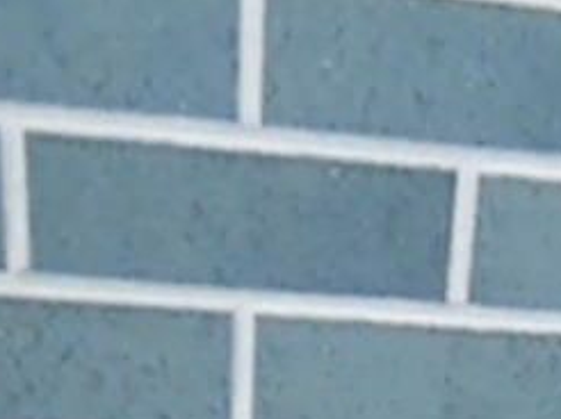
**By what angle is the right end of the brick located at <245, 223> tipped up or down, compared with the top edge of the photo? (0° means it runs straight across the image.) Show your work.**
Ends: right <449, 244>; left <29, 201>
Result: down by 6°

